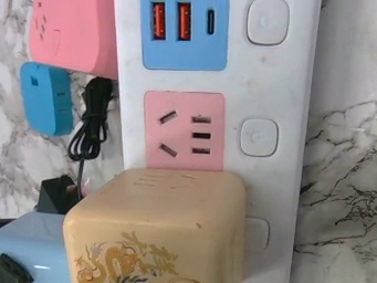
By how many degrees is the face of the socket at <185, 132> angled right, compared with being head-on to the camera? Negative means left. -16
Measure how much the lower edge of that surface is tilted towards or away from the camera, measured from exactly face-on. 9° away from the camera
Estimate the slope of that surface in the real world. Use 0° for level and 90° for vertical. 35°
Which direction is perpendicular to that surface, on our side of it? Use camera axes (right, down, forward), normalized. x=-0.26, y=0.17, z=-0.95
